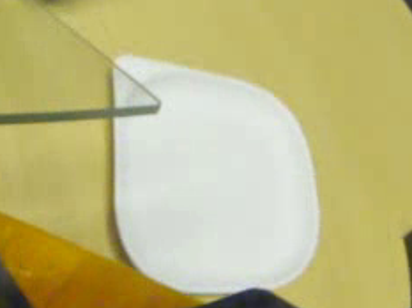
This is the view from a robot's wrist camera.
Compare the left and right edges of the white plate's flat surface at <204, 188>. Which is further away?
Right.
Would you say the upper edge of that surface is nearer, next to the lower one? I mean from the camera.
No.
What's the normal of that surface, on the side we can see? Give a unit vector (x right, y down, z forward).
(0.59, -0.39, -0.71)
